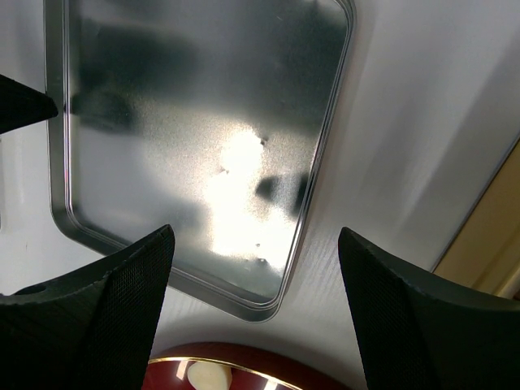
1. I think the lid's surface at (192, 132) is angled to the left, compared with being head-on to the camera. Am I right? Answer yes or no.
Yes.
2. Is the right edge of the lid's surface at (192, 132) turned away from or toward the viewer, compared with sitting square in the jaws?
Toward.
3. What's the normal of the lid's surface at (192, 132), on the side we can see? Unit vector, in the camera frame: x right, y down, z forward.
[-0.37, 0.25, -0.89]
